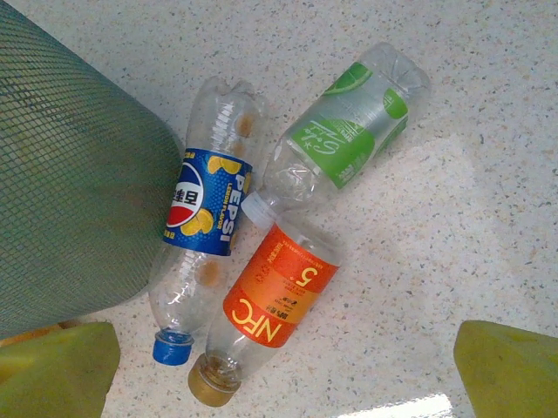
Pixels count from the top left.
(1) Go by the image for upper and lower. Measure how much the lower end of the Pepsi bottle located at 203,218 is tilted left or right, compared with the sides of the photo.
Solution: left by 15°
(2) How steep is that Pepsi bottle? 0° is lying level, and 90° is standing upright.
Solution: 2°
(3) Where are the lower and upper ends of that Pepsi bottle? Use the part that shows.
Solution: 166,364 and 240,79
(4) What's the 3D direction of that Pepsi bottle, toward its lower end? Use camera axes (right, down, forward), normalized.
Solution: [-0.25, 0.97, -0.01]
